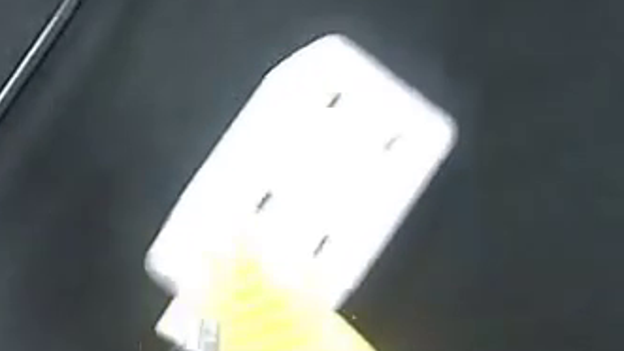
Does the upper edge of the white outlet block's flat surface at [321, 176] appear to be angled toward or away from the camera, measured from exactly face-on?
away
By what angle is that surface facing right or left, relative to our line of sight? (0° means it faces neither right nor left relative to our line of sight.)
16° right
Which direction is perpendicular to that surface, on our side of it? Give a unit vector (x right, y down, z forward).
[0.26, -0.15, -0.95]
